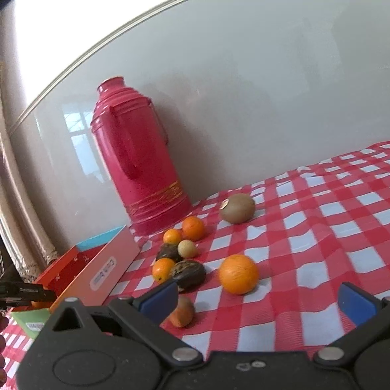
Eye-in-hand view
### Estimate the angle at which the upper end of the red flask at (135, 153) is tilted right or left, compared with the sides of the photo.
20° left.

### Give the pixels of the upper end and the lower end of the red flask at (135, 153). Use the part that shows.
(111, 77) and (166, 228)

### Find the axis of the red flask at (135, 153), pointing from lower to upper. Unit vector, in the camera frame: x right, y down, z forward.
x=-0.36, y=-0.91, z=-0.21

